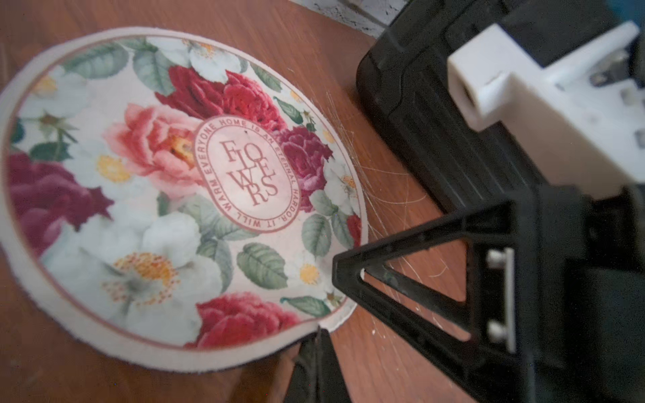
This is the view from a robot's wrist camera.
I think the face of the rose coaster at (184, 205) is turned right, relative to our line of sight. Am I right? Yes
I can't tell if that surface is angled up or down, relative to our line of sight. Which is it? Up
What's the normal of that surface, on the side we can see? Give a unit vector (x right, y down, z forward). x=0.59, y=-0.41, z=-0.69
